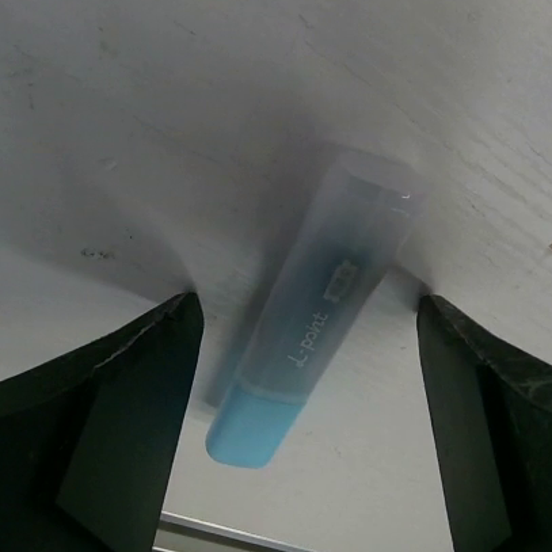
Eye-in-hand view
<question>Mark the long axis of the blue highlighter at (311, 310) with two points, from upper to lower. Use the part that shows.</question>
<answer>(389, 163) and (227, 467)</answer>
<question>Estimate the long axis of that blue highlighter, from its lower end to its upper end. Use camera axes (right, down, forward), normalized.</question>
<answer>(0.33, -0.72, -0.61)</answer>
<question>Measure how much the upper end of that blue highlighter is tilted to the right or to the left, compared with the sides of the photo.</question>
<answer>Right by 28°</answer>
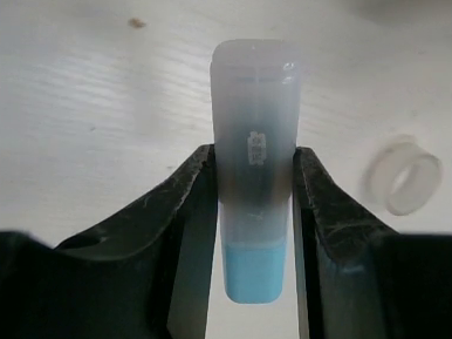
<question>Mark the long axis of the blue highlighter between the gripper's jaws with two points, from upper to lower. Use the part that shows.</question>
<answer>(249, 40) and (255, 303)</answer>
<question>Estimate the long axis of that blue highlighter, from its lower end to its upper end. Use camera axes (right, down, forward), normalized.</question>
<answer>(-0.05, -0.82, -0.57)</answer>
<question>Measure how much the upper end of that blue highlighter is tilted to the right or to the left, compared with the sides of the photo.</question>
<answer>Left by 1°</answer>
